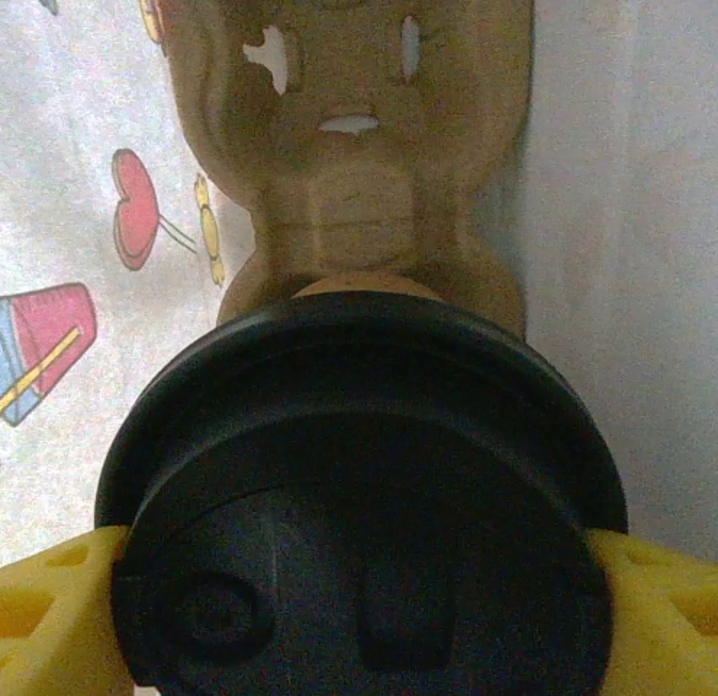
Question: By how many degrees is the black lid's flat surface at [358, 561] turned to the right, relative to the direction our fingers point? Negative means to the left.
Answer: -2

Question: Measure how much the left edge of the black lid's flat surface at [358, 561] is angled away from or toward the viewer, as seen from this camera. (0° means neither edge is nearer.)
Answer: 2° away from the viewer

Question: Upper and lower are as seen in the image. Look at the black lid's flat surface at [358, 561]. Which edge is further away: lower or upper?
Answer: the lower edge

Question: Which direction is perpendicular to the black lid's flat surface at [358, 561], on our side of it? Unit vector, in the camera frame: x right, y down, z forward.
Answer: [-0.02, 0.30, -0.95]

